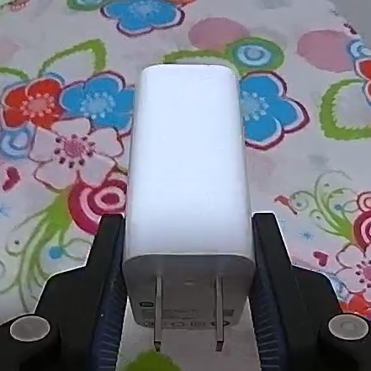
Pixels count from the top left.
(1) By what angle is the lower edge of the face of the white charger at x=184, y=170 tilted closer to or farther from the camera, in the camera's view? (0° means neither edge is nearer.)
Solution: closer to the camera by 34 degrees
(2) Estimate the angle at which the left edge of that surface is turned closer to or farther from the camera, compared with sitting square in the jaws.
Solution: farther from the camera by 3 degrees
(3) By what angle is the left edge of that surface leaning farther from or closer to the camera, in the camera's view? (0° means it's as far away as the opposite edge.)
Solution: farther from the camera by 3 degrees
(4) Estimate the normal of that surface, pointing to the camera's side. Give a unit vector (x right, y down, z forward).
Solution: x=-0.04, y=-0.54, z=-0.84
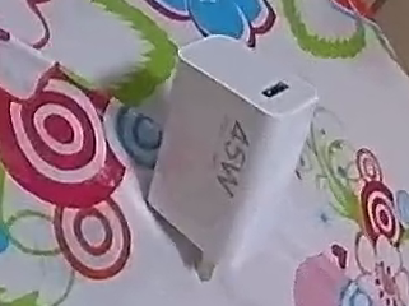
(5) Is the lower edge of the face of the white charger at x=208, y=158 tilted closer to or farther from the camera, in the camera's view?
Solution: farther from the camera
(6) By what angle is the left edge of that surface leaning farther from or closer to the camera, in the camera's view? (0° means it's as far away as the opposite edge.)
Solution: farther from the camera by 43 degrees
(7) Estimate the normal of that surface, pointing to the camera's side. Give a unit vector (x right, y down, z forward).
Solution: x=-0.65, y=0.29, z=-0.70
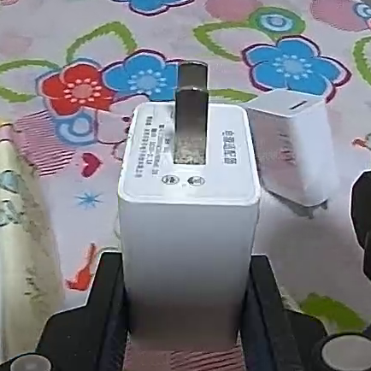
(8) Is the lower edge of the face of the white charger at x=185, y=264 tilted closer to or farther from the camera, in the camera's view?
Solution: farther from the camera
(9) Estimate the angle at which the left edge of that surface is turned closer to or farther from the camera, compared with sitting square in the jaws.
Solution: farther from the camera by 4 degrees
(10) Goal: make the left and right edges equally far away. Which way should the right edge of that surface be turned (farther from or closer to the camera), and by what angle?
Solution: turn it farther from the camera by 5 degrees
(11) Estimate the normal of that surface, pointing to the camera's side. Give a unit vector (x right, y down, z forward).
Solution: x=-0.05, y=0.64, z=-0.76
